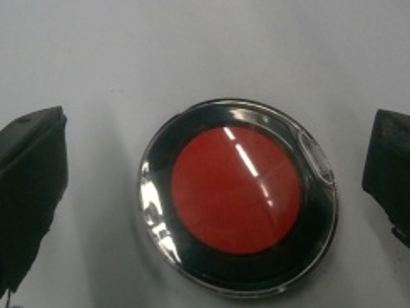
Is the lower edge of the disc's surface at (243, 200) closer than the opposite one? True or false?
True
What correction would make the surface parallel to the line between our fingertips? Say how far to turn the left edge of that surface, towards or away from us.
Turn it 1 degree towards us
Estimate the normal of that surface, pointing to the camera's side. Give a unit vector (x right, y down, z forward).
[0.05, -0.36, -0.93]
